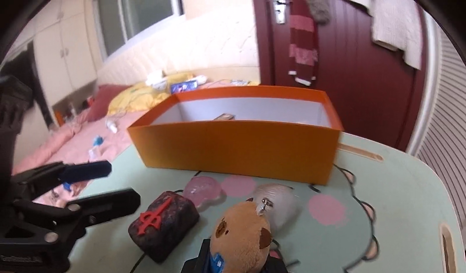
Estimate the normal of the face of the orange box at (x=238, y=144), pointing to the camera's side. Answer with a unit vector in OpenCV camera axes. [-0.28, 0.50, -0.82]
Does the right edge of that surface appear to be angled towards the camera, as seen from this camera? Yes
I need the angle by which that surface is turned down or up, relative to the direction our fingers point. Down by 37 degrees
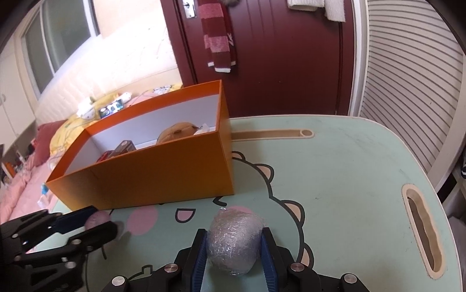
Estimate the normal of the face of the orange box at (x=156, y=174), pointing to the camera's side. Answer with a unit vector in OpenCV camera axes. [0.06, 0.62, -0.78]
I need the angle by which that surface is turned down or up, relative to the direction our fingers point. Down by 37 degrees
